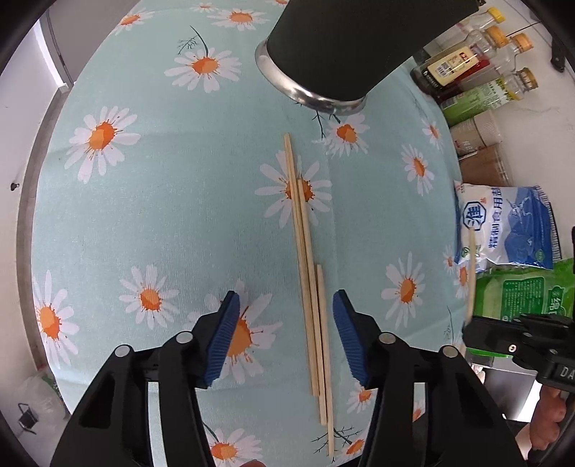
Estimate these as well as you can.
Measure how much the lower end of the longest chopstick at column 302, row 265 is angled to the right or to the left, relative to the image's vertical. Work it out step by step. Ends: lower column 315, row 396; upper column 287, row 133
Result: 6° right.
